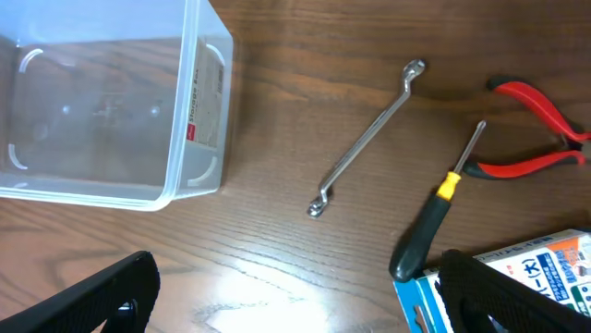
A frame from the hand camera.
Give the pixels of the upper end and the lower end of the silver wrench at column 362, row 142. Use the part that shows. column 427, row 64 and column 304, row 212
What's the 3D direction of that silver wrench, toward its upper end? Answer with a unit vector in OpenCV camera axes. [0.63, -0.77, -0.08]
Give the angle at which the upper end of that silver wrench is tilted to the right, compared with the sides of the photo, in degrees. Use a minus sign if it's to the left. 40
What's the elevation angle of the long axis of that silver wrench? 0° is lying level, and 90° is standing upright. 0°
